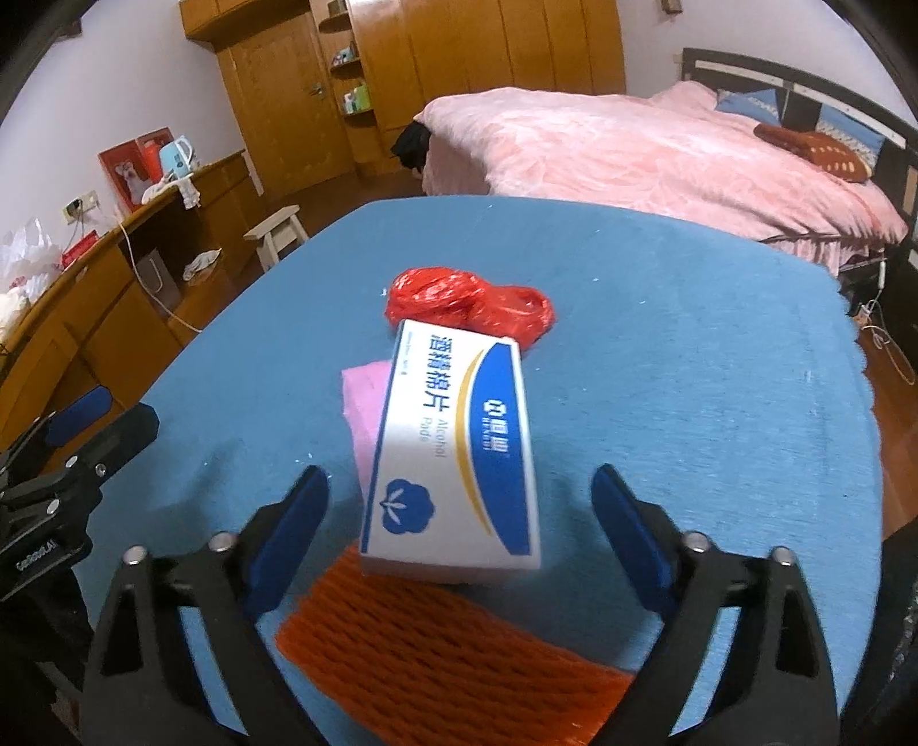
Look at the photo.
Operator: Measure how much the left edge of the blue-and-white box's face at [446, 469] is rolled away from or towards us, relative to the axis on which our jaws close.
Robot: Towards us by 13 degrees
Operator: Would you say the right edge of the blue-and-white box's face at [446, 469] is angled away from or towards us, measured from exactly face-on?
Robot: Away from us
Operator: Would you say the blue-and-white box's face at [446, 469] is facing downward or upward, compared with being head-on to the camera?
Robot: Upward
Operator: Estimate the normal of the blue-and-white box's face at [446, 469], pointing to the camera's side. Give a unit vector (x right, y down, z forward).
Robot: [0.23, -0.66, -0.72]
